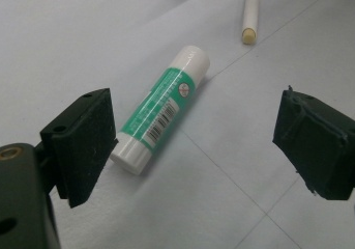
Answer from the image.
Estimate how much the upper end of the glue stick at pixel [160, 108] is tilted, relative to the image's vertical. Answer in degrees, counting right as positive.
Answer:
34
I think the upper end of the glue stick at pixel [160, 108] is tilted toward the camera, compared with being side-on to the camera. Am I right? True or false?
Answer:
False.
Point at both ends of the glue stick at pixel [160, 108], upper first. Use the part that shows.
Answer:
[200, 49] and [120, 166]
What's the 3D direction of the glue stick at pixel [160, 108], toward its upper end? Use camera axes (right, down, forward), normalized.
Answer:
(0.48, -0.78, 0.41)
